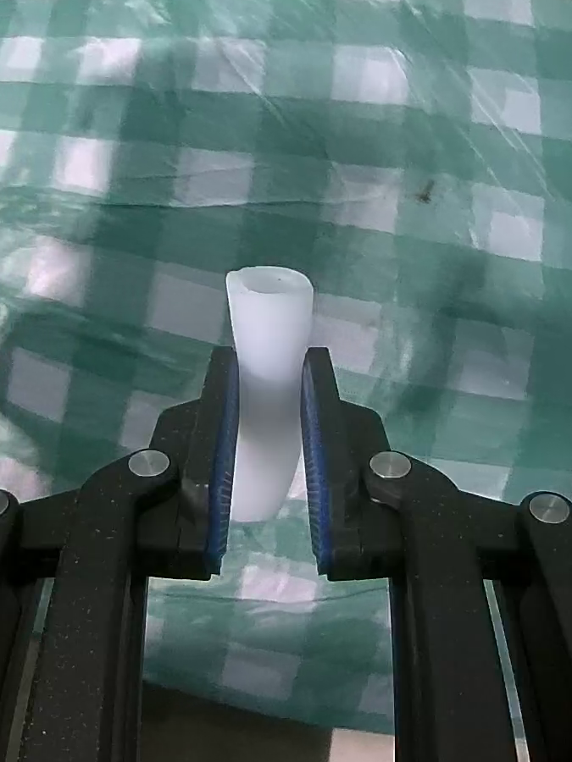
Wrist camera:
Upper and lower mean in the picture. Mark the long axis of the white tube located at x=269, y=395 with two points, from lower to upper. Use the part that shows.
x=263, y=523 and x=275, y=267
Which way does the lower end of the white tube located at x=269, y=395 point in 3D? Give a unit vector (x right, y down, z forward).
x=-0.05, y=0.84, z=0.55
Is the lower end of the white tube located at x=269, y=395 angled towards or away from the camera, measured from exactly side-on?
away
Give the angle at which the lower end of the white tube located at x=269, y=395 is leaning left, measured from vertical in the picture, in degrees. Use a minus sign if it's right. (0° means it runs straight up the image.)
3
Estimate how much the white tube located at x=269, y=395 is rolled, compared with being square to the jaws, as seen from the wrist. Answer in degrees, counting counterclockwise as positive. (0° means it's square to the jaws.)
-2
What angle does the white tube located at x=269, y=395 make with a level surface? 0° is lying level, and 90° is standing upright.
26°
